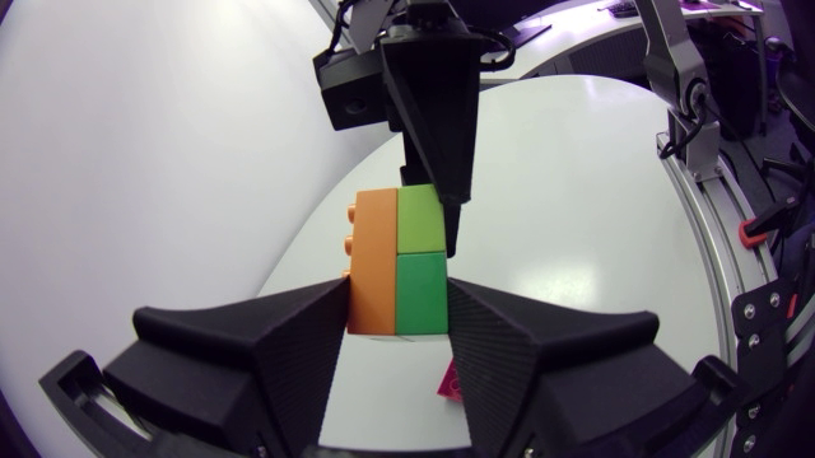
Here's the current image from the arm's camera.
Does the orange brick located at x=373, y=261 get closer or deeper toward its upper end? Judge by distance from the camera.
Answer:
Deeper
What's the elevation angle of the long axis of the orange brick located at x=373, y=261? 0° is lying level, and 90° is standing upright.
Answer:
25 degrees
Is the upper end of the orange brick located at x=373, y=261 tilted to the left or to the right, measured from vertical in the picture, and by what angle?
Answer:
2 degrees to the right
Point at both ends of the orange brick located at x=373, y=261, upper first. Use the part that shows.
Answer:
x=376, y=187 and x=371, y=333
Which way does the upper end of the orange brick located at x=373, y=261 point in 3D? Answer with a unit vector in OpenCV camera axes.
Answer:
[-0.01, -0.93, 0.37]
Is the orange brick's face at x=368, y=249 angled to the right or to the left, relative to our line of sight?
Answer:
To the left
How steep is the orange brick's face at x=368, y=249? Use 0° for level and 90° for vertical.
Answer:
37 degrees
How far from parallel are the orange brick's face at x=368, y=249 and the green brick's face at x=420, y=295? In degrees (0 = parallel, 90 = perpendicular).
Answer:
7 degrees
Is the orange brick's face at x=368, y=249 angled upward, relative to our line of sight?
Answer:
Yes
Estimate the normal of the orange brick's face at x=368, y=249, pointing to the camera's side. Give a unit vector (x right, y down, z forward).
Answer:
[-0.10, -0.35, -0.93]
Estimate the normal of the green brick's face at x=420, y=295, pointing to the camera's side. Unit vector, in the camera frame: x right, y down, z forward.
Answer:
[-0.17, -0.44, -0.88]
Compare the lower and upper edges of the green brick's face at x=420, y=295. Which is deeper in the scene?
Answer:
The upper edge
